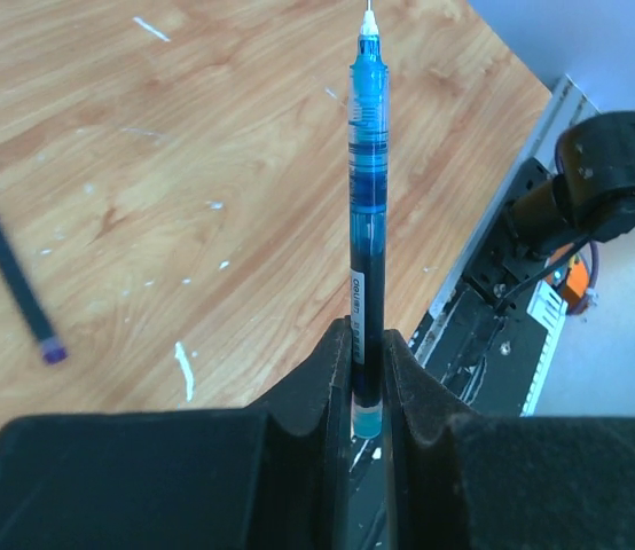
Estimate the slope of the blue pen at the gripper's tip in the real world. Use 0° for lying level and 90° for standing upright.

38 degrees.

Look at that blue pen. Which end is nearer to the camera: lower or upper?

The upper end.

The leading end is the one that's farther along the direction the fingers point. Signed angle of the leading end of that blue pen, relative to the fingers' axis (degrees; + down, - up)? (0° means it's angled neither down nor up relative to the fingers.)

-62

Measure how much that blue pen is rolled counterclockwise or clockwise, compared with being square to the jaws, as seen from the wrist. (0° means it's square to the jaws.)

0 degrees.

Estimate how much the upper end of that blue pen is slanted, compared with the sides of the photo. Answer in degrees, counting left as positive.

-1

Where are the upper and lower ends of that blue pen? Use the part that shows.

(371,0) and (367,438)

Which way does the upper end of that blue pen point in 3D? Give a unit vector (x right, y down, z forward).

(-0.03, -0.93, -0.36)

